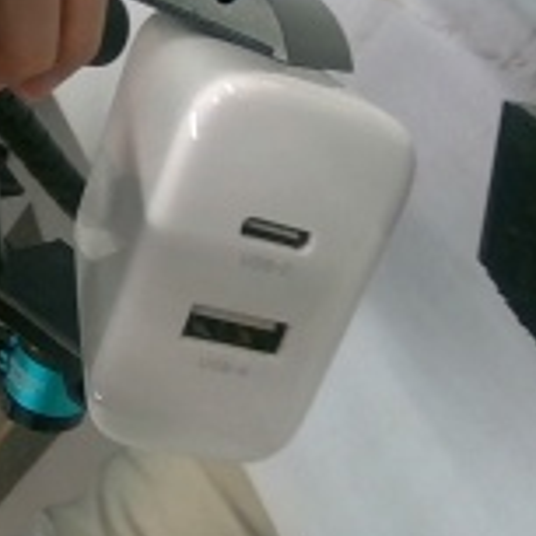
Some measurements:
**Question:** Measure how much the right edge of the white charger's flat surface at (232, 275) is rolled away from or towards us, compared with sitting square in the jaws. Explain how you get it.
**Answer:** Normal (right, down, forward): x=0.16, y=0.45, z=-0.88
Line between the fingertips: x=0.99, y=0.00, z=0.12
Result: 3 deg away

